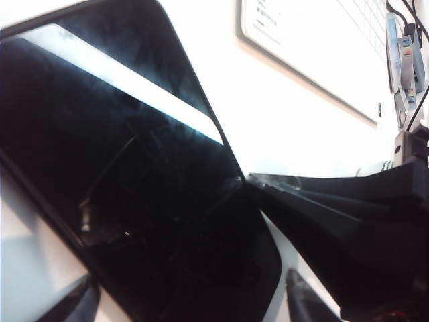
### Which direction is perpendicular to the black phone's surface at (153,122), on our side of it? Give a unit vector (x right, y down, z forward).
[0.75, -0.04, -0.66]

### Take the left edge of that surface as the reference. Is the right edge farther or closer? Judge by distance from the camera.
farther

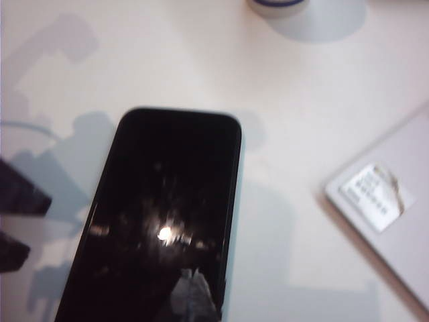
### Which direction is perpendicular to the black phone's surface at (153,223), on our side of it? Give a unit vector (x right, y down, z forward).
[-0.08, -0.41, -0.91]

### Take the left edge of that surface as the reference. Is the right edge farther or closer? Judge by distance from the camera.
closer

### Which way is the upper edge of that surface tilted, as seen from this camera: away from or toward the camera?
away

